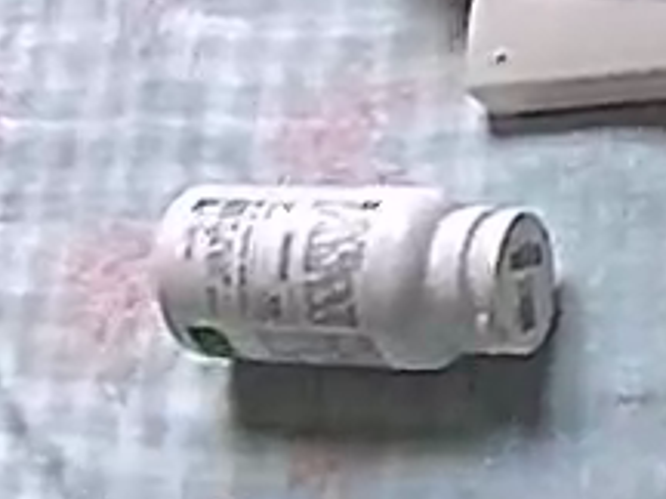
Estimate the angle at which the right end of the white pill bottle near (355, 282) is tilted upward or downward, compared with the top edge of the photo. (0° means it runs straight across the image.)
2° down

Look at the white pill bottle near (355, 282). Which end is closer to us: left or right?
right

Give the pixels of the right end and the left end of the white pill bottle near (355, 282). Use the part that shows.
(559, 289) and (152, 273)

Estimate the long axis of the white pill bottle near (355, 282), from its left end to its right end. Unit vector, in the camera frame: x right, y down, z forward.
x=0.91, y=0.02, z=-0.41

